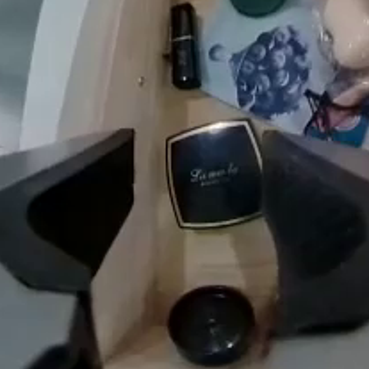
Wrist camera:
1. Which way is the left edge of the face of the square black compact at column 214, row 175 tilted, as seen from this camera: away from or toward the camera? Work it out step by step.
Normal (right, down, forward): (-0.34, 0.04, -0.94)
Result: away from the camera
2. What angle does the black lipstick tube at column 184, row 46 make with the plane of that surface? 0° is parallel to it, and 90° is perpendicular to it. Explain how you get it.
Ends: upper column 182, row 2; lower column 186, row 90
Axis, lower to upper (right, down, forward): (-0.05, -1.00, -0.04)
Other normal: (-0.34, 0.04, -0.94)
Result: 1 degree
